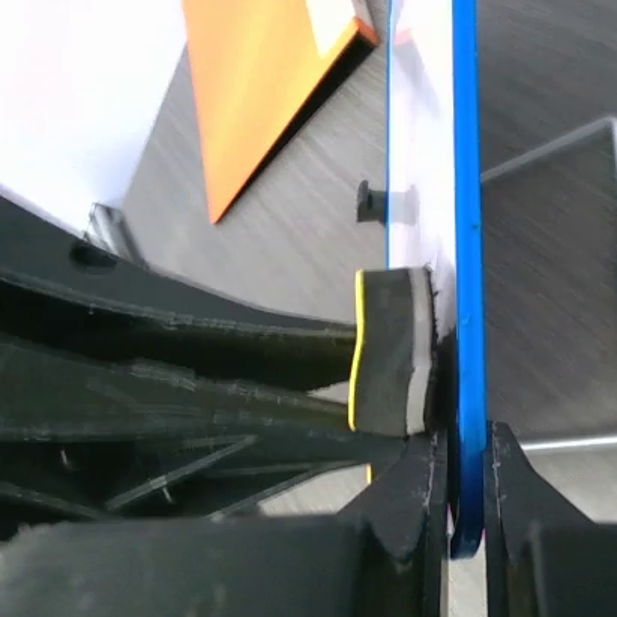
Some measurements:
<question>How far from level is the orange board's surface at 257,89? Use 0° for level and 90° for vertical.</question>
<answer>5°</answer>
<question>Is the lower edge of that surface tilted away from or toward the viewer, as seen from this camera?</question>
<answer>Toward</answer>
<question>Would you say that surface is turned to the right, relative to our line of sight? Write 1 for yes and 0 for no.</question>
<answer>0</answer>
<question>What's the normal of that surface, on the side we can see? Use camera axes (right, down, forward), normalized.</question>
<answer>(-0.86, -0.12, -0.50)</answer>
